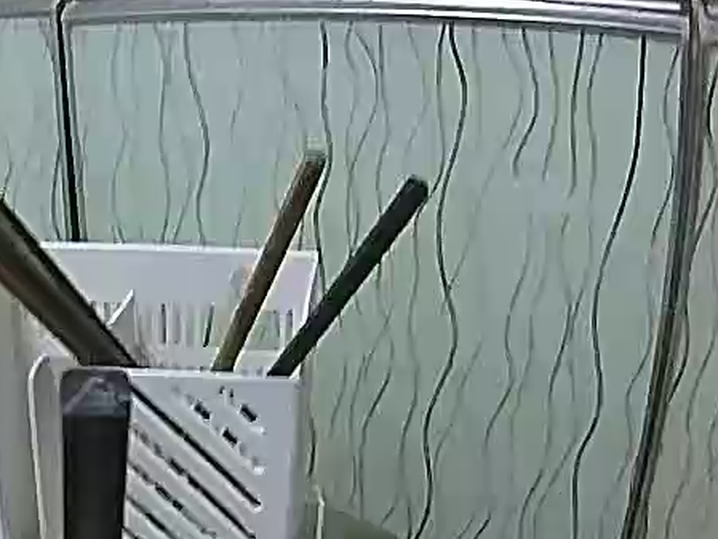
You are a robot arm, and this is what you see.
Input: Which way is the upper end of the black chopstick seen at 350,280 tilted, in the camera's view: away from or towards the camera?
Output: Towards.
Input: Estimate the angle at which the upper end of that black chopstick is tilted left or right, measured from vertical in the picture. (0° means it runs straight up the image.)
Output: 37° right.
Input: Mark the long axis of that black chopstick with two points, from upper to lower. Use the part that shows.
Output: 423,180 and 275,379
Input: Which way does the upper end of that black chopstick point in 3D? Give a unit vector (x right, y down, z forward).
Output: x=0.50, y=-0.66, z=-0.56
